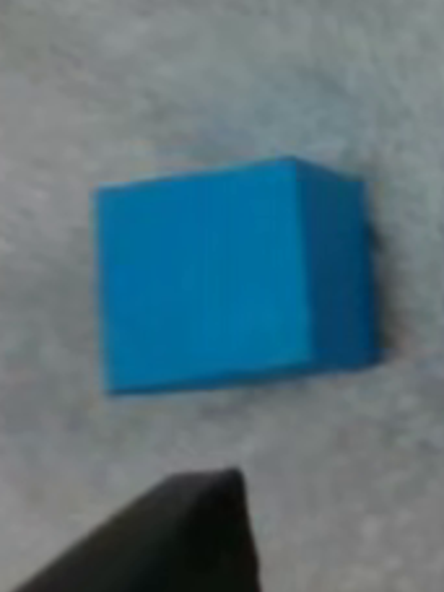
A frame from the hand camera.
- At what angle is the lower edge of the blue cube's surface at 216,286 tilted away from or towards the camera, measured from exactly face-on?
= Towards the camera by 4°.
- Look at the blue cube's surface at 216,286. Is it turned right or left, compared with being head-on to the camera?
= Left.
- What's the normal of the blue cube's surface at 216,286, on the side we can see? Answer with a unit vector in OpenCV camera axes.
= (-0.37, -0.06, -0.93)
